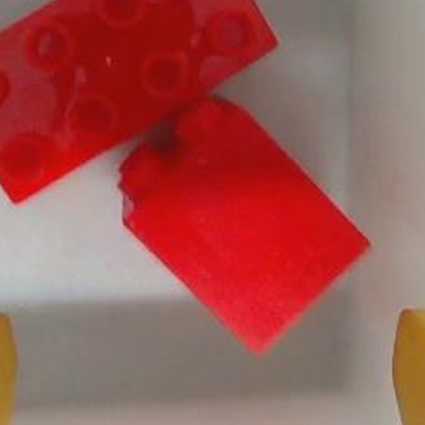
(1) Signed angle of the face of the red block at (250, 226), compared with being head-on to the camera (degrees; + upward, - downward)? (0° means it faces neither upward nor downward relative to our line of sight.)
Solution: -13
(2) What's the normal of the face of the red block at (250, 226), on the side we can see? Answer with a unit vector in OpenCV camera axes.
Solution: (0.11, 0.20, -0.97)
